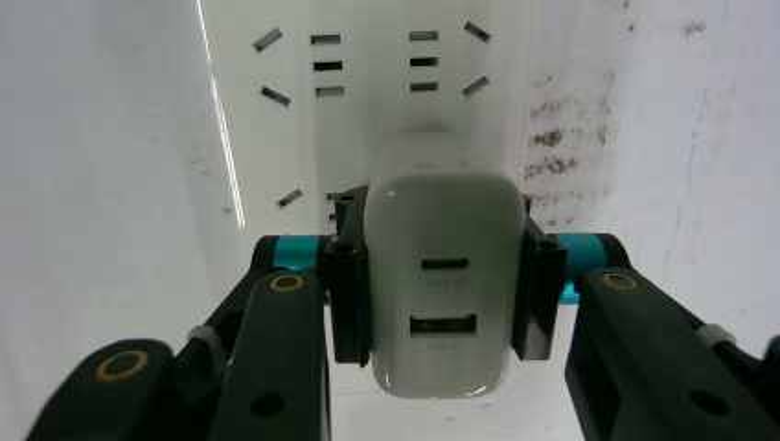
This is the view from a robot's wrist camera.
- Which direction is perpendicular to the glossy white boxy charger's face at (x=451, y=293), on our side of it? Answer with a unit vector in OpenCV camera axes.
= (0.10, 0.33, -0.94)
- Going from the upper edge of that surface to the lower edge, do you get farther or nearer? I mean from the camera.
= Farther
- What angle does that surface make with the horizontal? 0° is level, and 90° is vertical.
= 2 deg
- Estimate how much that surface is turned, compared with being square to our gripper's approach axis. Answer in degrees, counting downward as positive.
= 2
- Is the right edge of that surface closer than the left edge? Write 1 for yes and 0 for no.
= 0
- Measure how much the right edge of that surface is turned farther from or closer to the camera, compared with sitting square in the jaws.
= 5 deg farther
